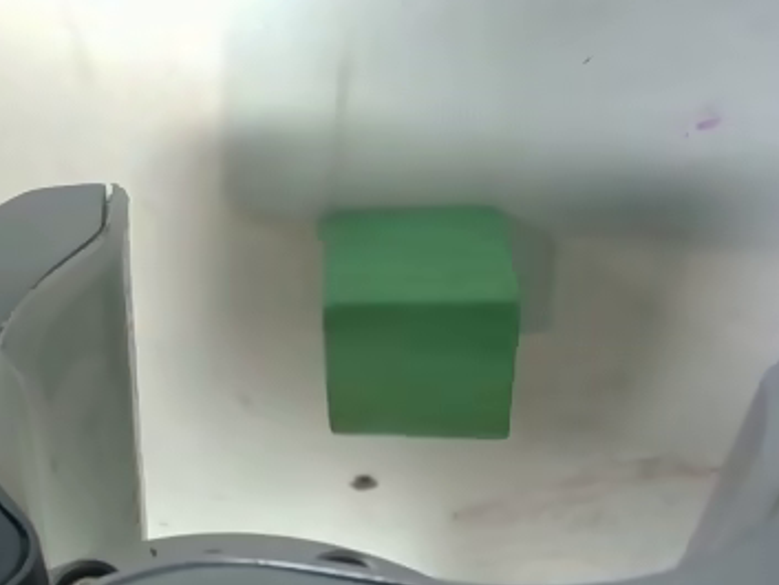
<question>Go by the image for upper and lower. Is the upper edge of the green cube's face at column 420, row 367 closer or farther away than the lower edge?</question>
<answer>closer</answer>
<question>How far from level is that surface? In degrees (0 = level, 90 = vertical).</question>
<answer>6 degrees</answer>
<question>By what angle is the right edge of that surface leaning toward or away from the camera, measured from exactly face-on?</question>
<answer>1 degree away</answer>
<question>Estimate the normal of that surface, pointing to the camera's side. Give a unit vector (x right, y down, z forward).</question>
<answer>[0.00, 0.50, -0.87]</answer>
